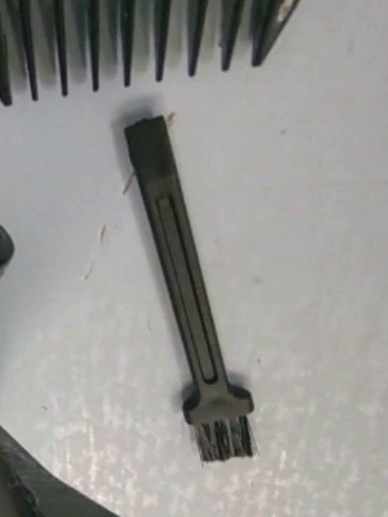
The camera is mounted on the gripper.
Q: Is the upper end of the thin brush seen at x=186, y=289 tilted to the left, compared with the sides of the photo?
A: Yes
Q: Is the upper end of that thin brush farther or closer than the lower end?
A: Closer
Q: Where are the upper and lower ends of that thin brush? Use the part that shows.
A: x=142, y=119 and x=229, y=460
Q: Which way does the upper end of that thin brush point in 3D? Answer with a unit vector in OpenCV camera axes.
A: (-0.21, -0.83, -0.52)
